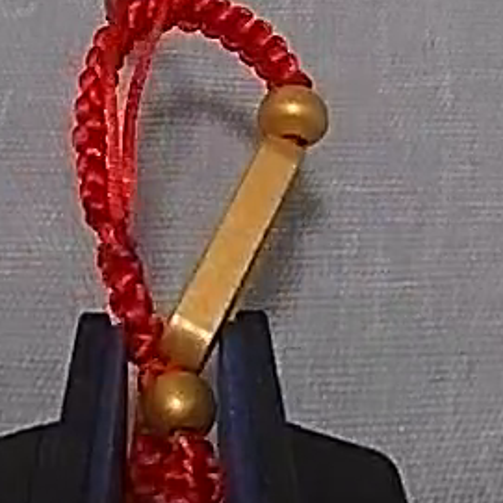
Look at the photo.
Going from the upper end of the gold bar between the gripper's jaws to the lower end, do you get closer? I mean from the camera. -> yes
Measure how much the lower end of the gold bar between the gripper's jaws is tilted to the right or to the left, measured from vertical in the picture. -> 26 degrees to the left
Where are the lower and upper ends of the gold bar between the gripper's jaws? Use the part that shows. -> column 175, row 365 and column 286, row 137
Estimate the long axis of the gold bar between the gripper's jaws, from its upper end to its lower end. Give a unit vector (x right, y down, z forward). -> (-0.35, 0.74, -0.57)
